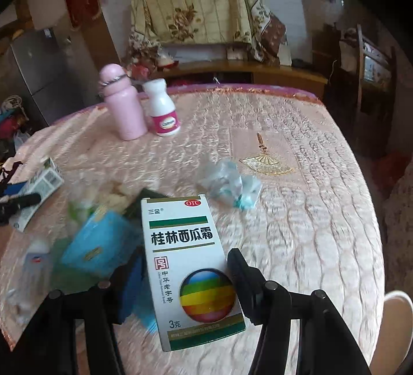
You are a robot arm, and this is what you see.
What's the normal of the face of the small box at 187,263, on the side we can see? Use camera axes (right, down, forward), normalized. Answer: x=0.17, y=-0.73, z=-0.66
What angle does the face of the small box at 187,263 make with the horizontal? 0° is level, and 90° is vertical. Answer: 17°
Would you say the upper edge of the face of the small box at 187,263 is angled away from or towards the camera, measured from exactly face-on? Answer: away
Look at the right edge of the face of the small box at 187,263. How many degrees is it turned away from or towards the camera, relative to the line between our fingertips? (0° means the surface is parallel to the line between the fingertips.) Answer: away by 5°
